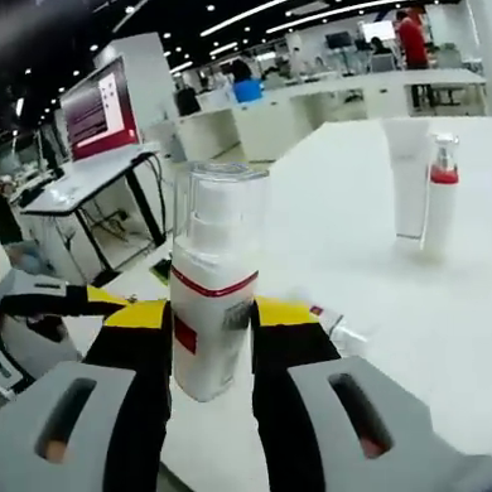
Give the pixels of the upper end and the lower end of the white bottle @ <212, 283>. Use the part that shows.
<221, 162> and <202, 401>
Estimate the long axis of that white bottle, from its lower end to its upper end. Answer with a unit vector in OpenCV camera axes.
x=0.10, y=-0.90, z=-0.43
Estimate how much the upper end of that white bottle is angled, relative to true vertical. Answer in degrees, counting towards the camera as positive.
0
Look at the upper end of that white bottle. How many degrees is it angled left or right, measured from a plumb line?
Right by 22 deg.
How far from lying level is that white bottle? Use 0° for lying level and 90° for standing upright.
68 deg.
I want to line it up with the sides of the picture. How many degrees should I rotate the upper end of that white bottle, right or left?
Turn it left by 5 deg.
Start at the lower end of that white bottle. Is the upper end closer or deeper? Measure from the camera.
Closer.
